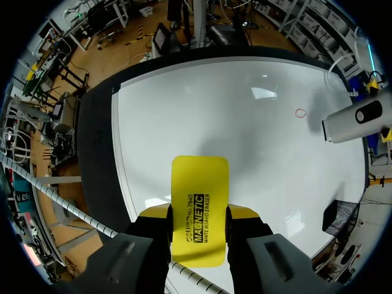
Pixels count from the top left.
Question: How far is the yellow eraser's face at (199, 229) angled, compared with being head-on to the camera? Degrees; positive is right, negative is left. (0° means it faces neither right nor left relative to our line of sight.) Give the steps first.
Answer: Normal (right, down, forward): [0.00, -0.20, -0.98]
Result: 2

